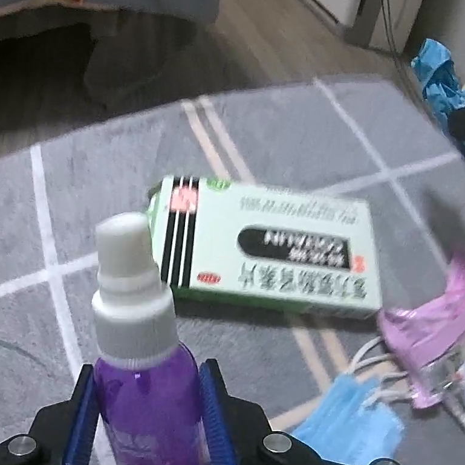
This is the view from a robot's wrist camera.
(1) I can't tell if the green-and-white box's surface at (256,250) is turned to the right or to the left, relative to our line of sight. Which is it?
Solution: to the right
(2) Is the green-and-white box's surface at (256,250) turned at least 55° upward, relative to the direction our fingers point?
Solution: no
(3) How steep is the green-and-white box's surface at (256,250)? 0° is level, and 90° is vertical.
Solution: 1°
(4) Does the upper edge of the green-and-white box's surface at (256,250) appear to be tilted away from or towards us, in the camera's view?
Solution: away from us
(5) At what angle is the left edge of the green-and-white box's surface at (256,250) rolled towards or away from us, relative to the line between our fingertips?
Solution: away from us by 3°
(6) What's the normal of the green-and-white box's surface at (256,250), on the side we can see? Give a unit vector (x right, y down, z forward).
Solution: (0.16, -0.54, -0.83)
